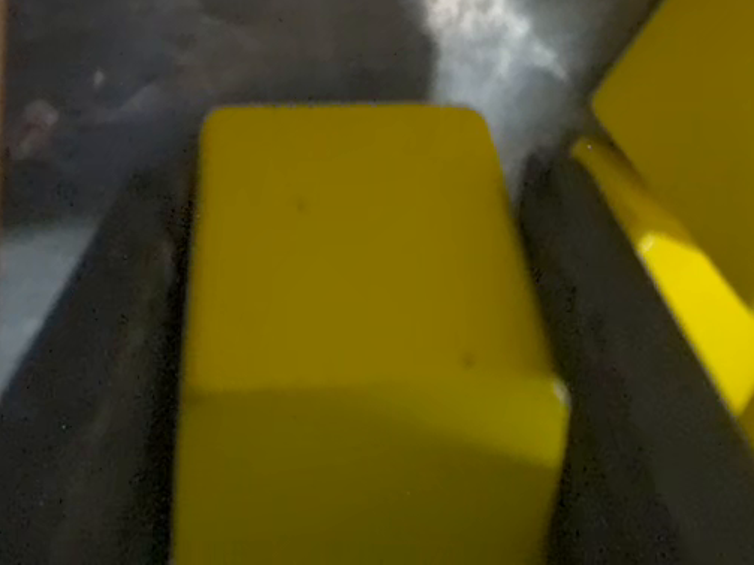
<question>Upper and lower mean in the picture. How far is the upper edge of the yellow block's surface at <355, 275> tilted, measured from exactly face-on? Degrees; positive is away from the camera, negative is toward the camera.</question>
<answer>46</answer>
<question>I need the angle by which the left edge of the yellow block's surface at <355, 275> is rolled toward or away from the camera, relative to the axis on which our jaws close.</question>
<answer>Toward by 2 degrees.</answer>
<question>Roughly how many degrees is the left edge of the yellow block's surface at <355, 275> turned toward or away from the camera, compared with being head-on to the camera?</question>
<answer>Toward by 4 degrees.</answer>
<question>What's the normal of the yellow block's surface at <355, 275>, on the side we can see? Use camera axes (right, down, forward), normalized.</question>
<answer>[0.05, -0.72, -0.69]</answer>
